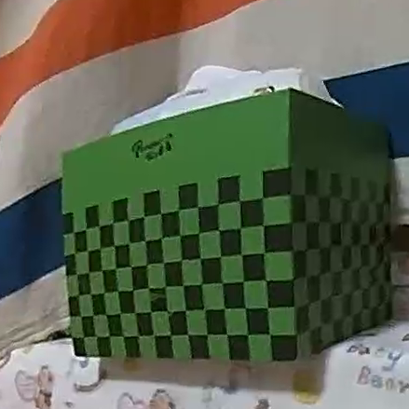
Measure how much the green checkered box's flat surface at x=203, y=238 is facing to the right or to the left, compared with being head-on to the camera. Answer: 39° left.
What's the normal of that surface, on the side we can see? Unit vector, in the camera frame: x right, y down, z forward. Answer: [-0.62, -0.01, -0.78]
